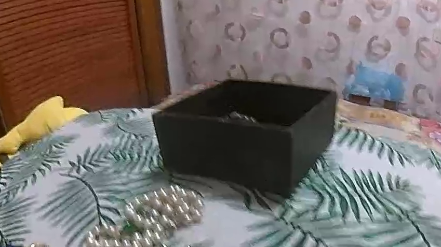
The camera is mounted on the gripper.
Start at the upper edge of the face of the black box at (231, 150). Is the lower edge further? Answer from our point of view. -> Yep.
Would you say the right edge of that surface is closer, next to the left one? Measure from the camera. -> Yep.
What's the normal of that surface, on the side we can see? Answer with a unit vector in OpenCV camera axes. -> x=-0.52, y=0.37, z=-0.77
